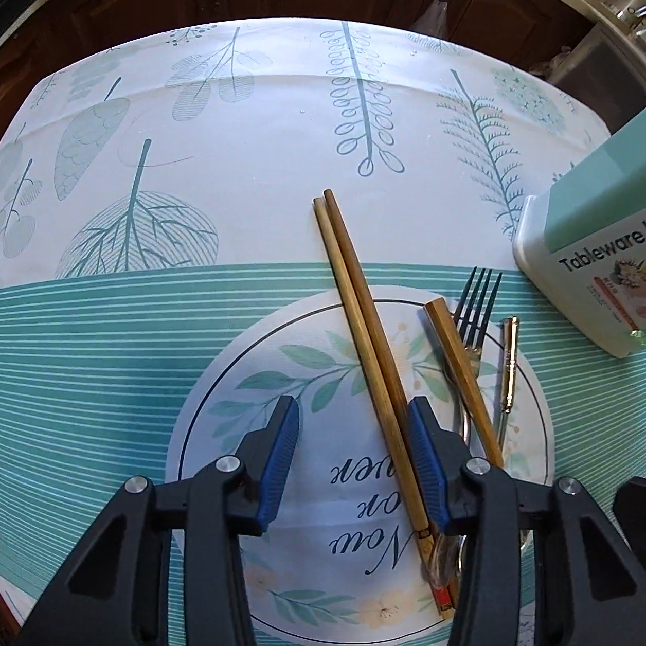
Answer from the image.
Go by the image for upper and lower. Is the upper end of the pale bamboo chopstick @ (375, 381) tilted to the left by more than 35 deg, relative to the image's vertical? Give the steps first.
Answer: Ends: upper (316, 198); lower (431, 563)
Result: nope
